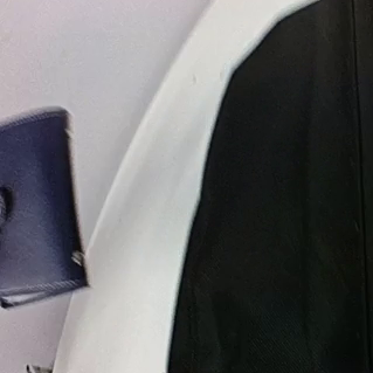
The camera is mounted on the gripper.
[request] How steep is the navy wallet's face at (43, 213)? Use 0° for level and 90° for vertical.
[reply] 50°.
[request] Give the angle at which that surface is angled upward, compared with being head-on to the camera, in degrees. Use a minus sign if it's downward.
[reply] 10
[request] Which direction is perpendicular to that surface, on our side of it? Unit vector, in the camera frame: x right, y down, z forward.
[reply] [-0.02, -0.22, -0.98]
